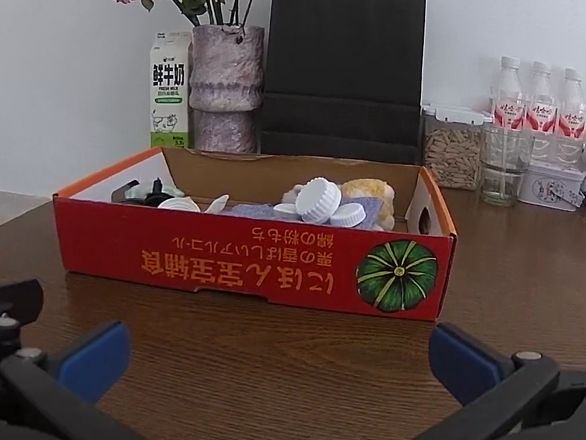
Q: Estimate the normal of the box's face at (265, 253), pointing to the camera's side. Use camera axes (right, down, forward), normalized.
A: (-0.16, 0.37, -0.91)
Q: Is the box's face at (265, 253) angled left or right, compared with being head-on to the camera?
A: left
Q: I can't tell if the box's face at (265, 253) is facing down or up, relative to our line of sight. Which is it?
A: down
